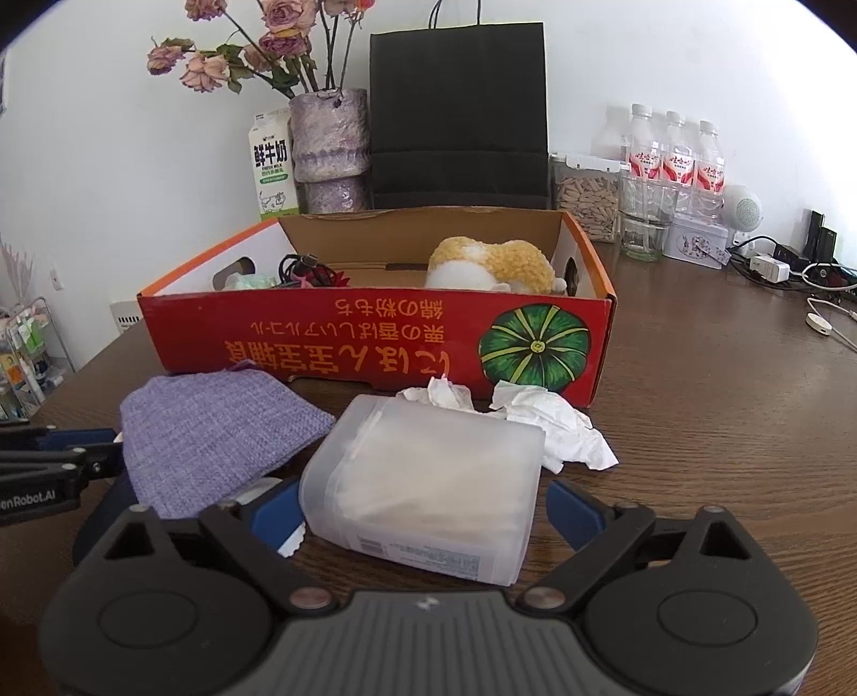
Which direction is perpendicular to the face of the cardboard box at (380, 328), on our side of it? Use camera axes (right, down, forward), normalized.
x=-0.20, y=0.55, z=-0.81
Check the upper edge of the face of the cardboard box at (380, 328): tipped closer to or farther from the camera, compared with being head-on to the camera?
closer to the camera
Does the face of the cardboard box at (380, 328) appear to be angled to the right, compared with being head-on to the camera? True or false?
false
